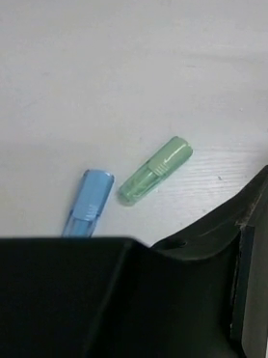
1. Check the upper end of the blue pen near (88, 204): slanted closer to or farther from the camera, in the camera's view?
Farther
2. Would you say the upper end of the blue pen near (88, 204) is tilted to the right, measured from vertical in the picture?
Yes
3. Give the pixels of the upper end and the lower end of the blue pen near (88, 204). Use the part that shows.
(101, 170) and (75, 239)
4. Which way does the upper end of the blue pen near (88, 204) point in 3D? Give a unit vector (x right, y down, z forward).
[0.27, -0.91, 0.31]
